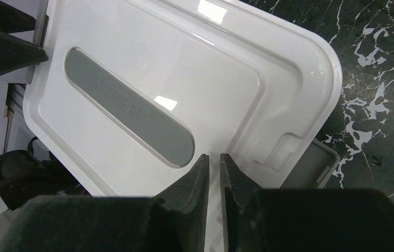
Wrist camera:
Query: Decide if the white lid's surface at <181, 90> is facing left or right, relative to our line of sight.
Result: left
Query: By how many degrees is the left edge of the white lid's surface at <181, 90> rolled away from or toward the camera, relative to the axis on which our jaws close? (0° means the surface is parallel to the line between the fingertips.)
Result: 28° away from the camera
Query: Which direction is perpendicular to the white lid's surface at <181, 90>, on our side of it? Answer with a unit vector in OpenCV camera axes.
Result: x=-0.53, y=0.06, z=-0.85
